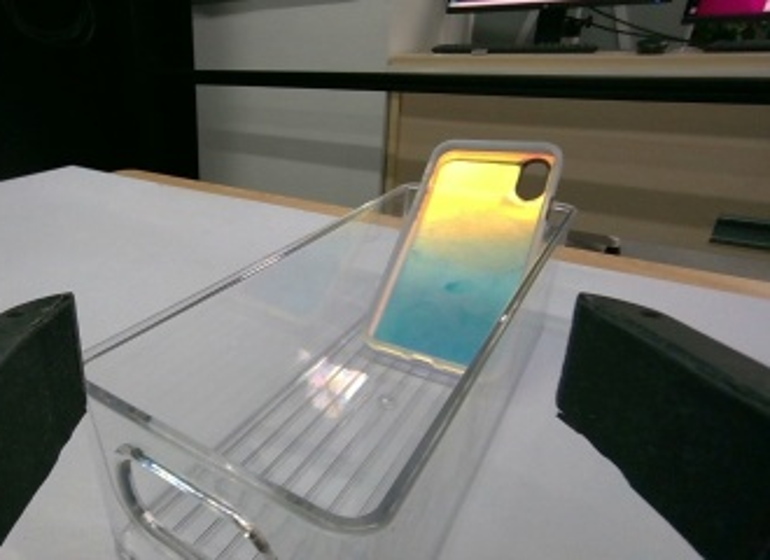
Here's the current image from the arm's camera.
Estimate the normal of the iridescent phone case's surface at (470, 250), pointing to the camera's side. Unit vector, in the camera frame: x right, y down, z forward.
(-0.21, -0.46, -0.86)
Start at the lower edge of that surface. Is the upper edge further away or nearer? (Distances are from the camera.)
Further away
